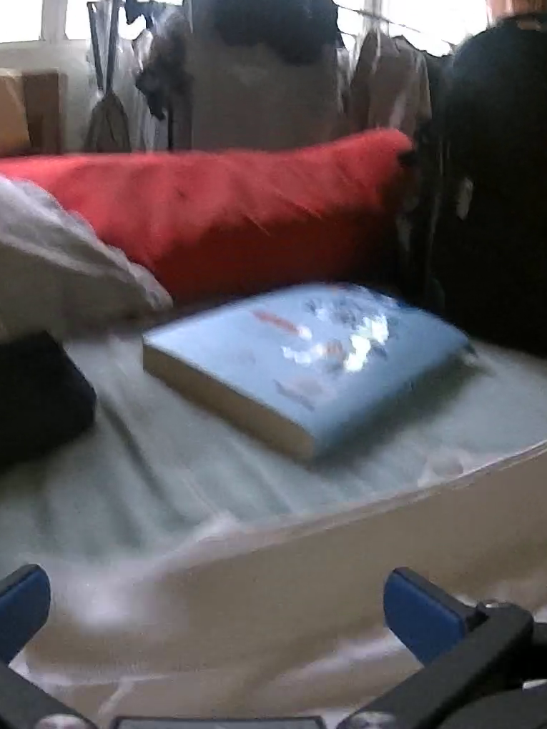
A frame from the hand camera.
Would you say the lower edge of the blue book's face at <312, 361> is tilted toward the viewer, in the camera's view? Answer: Yes
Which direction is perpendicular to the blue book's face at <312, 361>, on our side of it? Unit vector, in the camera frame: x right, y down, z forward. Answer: x=0.09, y=-0.88, z=-0.47
